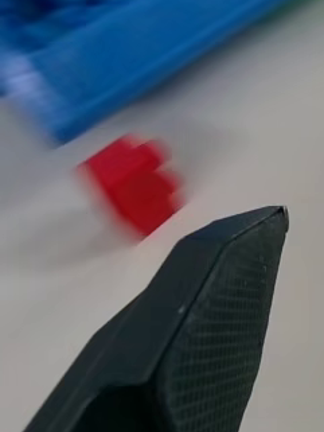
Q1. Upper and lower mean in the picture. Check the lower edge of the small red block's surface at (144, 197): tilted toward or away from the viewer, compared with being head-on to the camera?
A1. away from the viewer

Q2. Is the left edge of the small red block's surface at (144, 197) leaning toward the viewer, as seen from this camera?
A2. yep

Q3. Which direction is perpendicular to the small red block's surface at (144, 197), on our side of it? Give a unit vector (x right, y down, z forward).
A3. (0.47, 0.50, -0.72)

